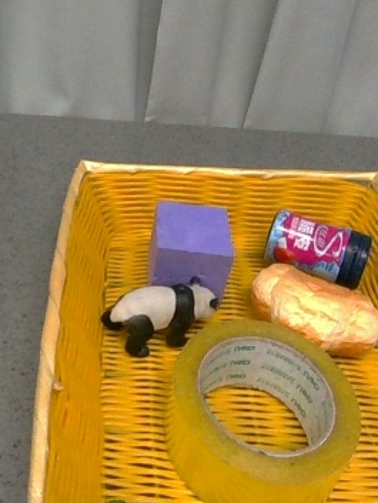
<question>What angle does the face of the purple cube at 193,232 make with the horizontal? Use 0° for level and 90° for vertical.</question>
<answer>4°</answer>
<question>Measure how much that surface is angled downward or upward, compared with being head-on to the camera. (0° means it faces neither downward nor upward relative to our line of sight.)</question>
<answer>48° upward</answer>
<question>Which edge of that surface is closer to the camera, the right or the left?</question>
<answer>the left edge</answer>
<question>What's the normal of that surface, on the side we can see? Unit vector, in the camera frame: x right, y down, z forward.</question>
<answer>x=0.18, y=-0.71, z=-0.68</answer>
